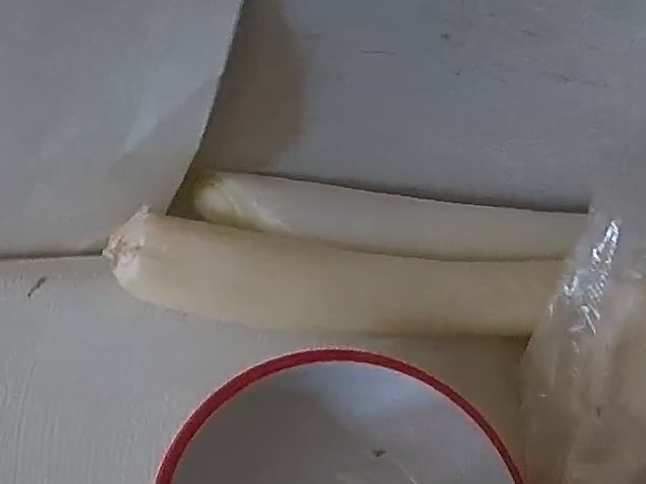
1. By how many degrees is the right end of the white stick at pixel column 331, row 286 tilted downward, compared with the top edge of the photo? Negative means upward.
6
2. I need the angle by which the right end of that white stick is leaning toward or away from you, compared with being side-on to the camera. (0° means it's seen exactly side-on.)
22 deg away
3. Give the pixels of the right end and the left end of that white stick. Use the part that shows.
column 556, row 315 and column 103, row 265
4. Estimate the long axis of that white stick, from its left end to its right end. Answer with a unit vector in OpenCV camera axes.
x=0.94, y=0.11, z=0.32
